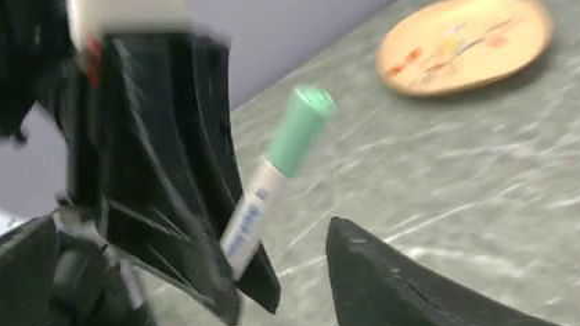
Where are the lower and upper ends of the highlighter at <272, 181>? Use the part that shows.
<220, 270> and <324, 90>

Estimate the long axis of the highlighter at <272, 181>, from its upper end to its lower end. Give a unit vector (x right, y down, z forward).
x=-0.40, y=0.68, z=0.61

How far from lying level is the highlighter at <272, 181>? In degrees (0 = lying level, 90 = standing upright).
47 degrees.

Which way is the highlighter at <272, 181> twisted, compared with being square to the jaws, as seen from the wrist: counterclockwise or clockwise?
CW.

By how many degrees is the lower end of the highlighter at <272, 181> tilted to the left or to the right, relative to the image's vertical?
Left by 30 degrees.

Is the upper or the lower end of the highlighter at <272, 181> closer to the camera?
Upper.

